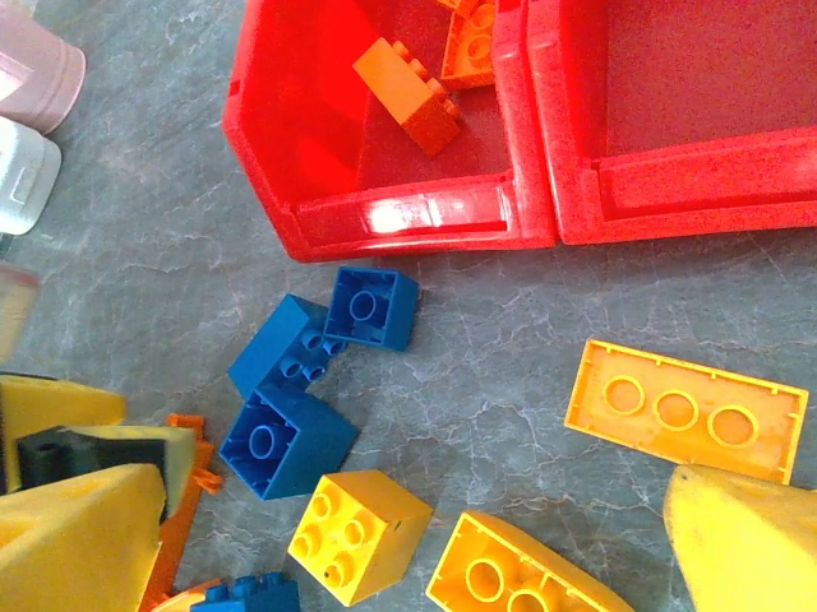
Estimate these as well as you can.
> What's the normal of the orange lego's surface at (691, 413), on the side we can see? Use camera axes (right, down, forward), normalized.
x=-0.48, y=-0.23, z=-0.85
